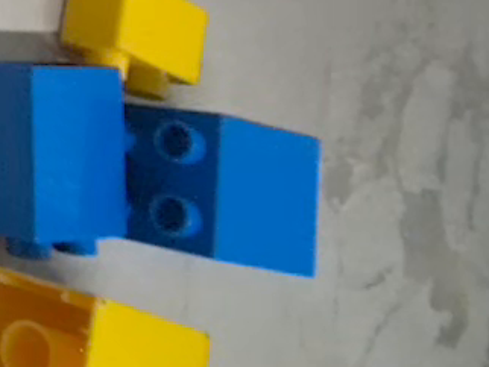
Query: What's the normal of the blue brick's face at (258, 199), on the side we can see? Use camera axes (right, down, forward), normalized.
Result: [0.86, 0.10, -0.50]
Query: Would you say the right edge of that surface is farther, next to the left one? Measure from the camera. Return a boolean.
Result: True
